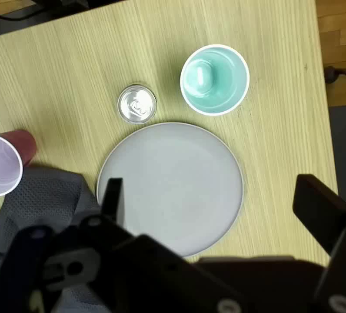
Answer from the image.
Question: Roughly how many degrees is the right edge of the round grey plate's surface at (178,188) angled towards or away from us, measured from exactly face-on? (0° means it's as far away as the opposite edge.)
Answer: away by 7 degrees

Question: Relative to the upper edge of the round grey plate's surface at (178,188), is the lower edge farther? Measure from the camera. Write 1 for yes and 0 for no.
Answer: 1

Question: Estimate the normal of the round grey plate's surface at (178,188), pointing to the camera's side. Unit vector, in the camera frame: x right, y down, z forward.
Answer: x=0.11, y=0.23, z=-0.97

